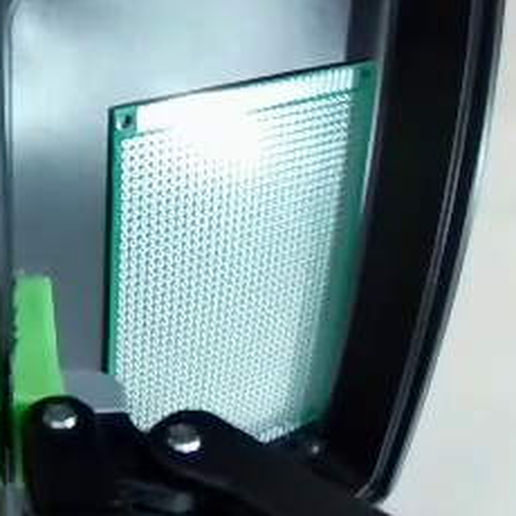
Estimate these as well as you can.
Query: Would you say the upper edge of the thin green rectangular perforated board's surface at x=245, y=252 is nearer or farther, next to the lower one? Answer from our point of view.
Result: nearer
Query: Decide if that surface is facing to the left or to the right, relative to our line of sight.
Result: to the right
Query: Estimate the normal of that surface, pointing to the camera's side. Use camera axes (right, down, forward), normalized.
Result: x=0.58, y=0.45, z=-0.68
